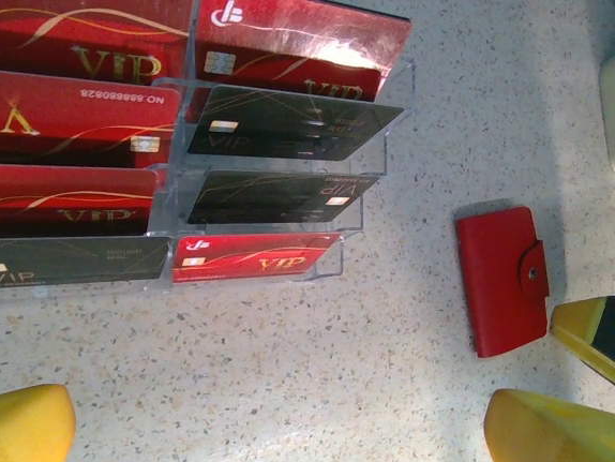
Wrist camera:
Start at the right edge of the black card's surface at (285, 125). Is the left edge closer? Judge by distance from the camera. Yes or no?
yes
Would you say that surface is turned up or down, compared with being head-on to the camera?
down
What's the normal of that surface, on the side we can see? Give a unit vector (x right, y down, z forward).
x=0.15, y=0.96, z=-0.25
